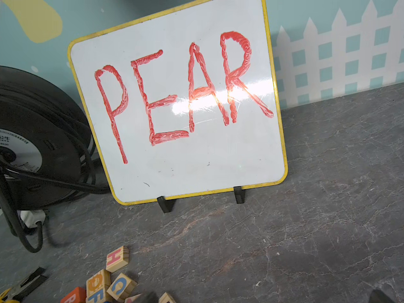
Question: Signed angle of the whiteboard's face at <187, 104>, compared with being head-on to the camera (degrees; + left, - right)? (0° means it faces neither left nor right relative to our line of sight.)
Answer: 27

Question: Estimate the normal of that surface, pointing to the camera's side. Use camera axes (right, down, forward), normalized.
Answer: [-0.40, 0.13, -0.91]

